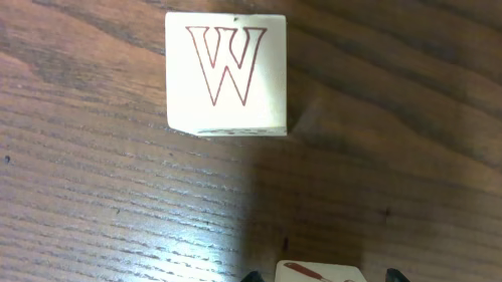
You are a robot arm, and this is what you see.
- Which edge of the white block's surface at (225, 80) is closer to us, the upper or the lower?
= lower
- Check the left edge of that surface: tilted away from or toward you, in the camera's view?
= away
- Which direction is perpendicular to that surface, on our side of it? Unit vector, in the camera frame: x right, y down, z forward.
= [-0.11, -0.08, -0.99]
